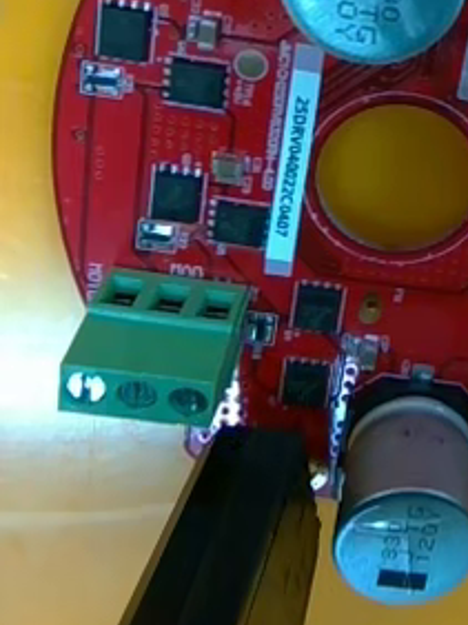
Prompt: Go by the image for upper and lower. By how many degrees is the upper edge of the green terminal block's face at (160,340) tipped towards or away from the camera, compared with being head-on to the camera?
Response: 38 deg away from the camera

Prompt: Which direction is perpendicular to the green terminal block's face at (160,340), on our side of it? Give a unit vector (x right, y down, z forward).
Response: (0.00, -0.63, -0.77)

